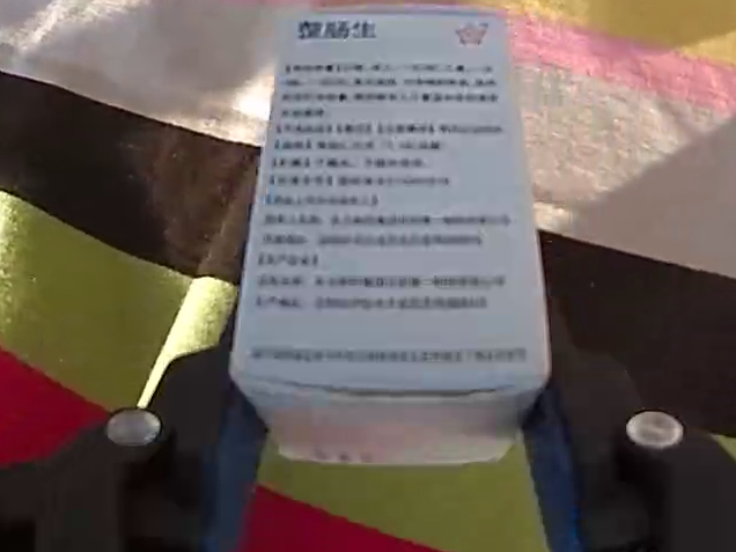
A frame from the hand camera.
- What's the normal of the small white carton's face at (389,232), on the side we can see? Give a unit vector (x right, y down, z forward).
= x=-0.04, y=-0.41, z=-0.91
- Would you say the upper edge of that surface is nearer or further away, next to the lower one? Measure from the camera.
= further away
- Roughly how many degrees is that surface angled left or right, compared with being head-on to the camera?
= left by 1 deg
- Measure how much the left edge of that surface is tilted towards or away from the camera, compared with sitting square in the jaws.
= away by 1 deg
